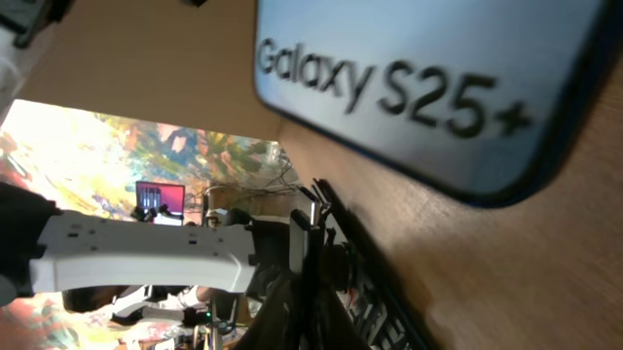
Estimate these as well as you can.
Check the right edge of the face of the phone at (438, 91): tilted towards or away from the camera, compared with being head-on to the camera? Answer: towards
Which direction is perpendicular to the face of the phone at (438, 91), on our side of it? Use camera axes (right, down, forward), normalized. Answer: [-0.79, 0.10, -0.60]
